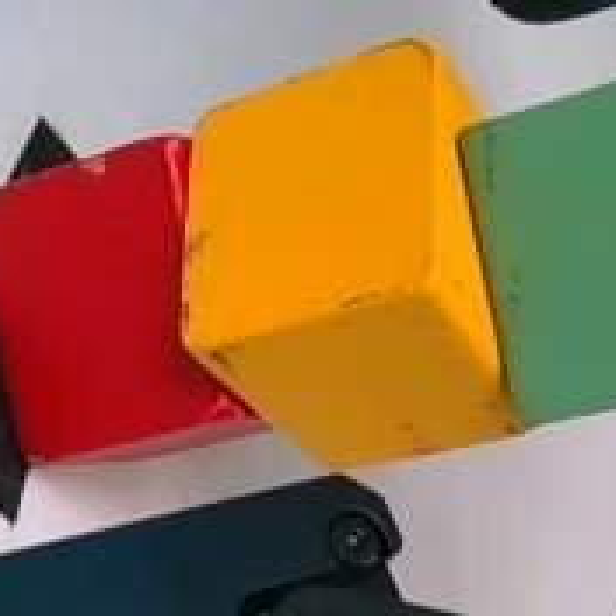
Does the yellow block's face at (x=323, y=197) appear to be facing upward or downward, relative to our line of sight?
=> up
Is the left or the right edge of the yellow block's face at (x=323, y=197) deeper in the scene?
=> left
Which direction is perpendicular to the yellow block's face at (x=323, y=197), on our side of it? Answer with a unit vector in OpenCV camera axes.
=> [-0.46, -0.48, -0.75]
